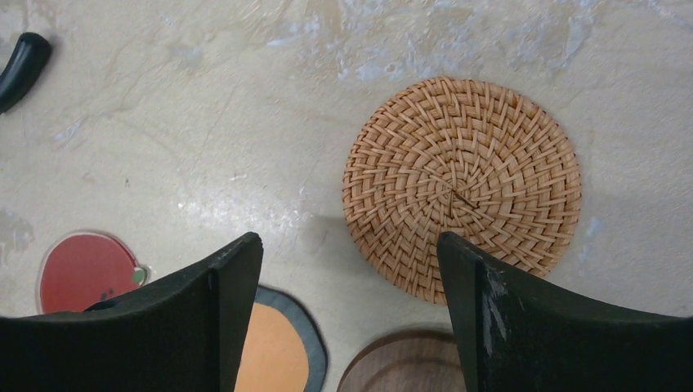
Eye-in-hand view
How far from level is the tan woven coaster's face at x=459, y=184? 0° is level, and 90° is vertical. 0°
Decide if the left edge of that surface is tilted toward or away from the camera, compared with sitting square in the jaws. Away
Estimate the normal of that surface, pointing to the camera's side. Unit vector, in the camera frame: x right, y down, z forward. [-0.26, 0.02, -0.97]
